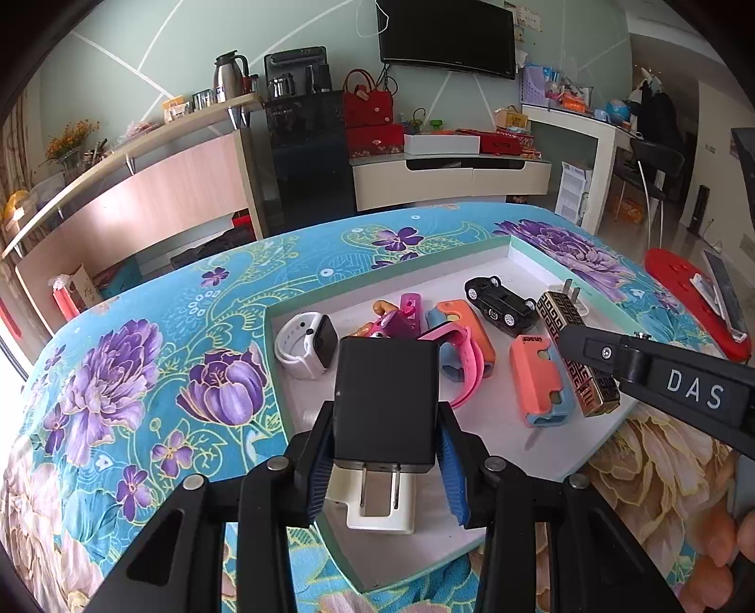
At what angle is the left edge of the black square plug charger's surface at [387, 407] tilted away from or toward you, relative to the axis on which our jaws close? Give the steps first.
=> Normal (right, down, forward): [-0.05, -0.56, -0.83]
Line between the fingertips: [1.00, 0.01, -0.01]
Result: 3 deg away.
